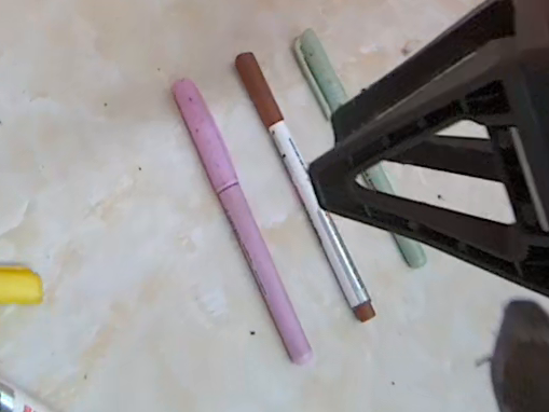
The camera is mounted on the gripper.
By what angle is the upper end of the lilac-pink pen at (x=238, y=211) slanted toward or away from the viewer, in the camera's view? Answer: 3 degrees away
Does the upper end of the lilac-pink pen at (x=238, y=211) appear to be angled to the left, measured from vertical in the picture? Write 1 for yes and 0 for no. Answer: 1
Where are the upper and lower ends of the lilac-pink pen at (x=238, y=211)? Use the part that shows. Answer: (x=181, y=79) and (x=304, y=363)
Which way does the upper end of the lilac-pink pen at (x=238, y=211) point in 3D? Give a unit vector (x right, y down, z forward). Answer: [-0.44, -0.90, 0.03]
